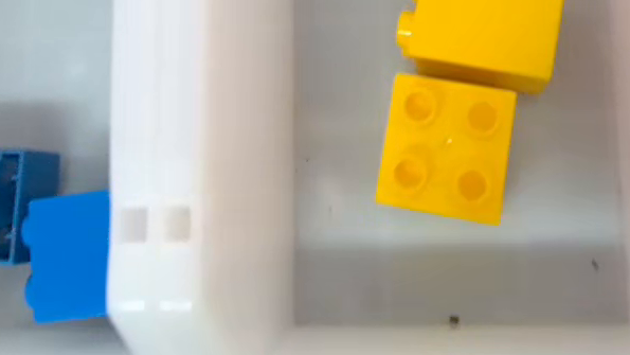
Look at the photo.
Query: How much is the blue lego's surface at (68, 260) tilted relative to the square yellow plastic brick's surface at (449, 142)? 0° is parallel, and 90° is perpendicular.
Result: 1°
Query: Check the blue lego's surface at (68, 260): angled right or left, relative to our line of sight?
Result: Left
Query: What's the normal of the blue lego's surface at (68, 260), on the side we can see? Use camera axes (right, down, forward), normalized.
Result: [-0.26, -0.02, -0.96]
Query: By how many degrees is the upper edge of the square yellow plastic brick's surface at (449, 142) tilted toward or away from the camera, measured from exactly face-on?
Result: 4° away
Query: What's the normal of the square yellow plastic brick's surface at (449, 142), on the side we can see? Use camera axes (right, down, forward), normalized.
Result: [-0.24, -0.02, -0.97]
